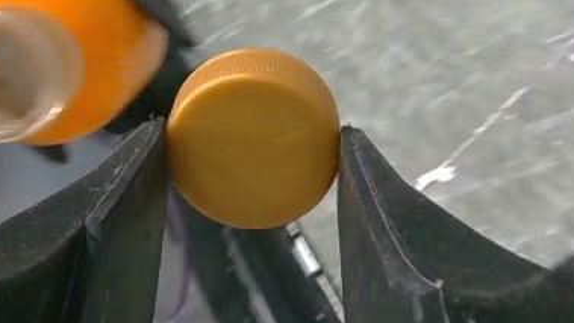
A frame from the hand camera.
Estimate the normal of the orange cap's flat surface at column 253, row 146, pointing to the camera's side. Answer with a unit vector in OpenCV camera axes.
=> x=-0.02, y=0.40, z=-0.92
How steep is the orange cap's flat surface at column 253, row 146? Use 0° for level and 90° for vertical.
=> 47°
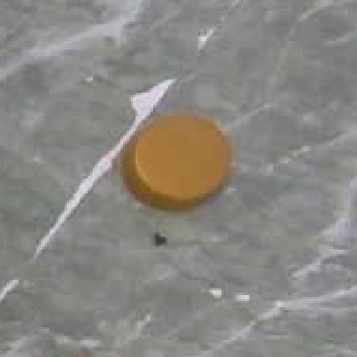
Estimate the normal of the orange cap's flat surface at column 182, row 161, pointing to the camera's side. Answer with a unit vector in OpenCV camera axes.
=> x=0.29, y=-0.38, z=-0.88
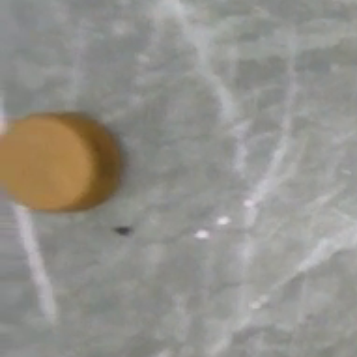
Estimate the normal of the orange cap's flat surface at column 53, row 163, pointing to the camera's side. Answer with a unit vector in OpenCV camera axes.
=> x=-0.62, y=0.10, z=-0.78
